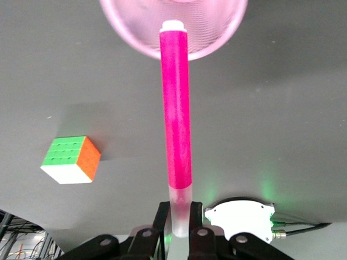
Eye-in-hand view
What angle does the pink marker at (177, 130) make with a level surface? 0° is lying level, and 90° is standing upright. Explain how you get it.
Ends: upper (173, 20); lower (181, 237)
Axis, lower to upper (right, down, forward): x=-0.04, y=-0.92, z=-0.39
Up: x=-0.07, y=0.76, z=-0.64
Result: 26 deg
